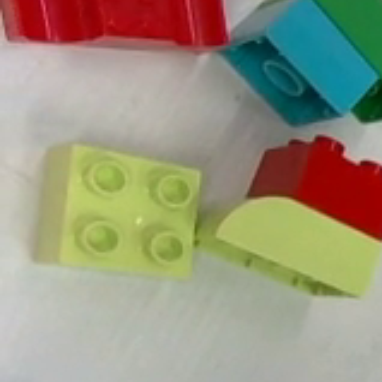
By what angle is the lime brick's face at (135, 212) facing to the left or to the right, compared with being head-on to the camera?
16° to the right
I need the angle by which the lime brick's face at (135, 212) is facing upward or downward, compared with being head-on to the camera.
0°
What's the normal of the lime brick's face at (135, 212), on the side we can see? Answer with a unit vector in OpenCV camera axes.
(0.32, -0.02, -0.95)
